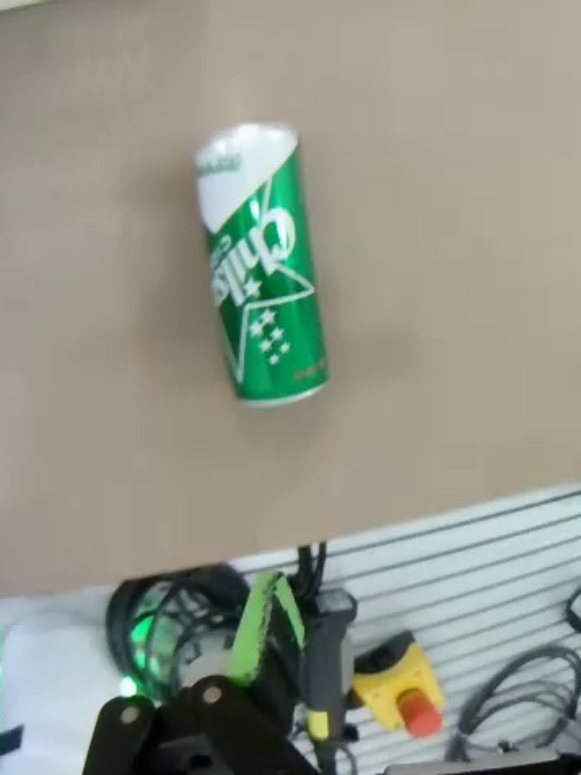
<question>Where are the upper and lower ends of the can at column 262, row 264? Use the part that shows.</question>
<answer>column 249, row 124 and column 282, row 403</answer>
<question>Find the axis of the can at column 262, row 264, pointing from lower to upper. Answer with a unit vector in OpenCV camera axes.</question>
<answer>[-0.15, -0.94, -0.31]</answer>
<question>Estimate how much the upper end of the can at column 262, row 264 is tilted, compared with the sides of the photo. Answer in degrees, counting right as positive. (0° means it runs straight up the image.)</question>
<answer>-7</answer>
